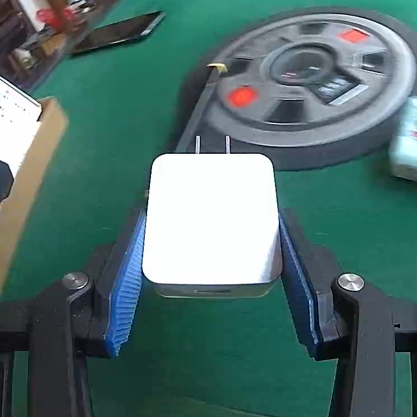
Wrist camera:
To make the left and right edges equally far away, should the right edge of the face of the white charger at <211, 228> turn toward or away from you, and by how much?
Turn it toward me by 1 degree

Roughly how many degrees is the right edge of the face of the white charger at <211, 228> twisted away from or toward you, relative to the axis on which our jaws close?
Away by 1 degree

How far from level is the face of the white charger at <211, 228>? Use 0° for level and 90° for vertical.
22 degrees

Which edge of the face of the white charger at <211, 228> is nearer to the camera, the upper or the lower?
Lower

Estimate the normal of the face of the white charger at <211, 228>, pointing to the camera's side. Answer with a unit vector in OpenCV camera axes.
(0.01, -0.45, -0.89)

